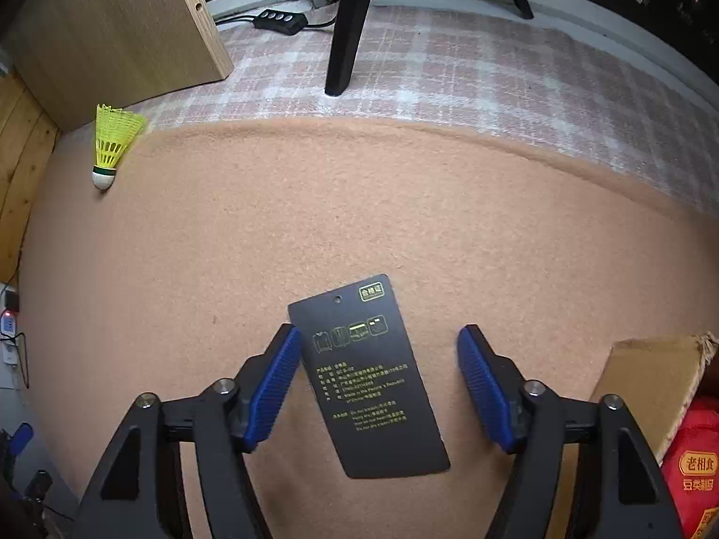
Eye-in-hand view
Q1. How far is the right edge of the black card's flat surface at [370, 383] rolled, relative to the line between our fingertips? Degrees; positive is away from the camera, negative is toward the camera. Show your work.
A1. Normal (right, down, forward): x=-0.19, y=-0.16, z=-0.97
Line between the fingertips: x=1.00, y=0.00, z=-0.06
Result: -8

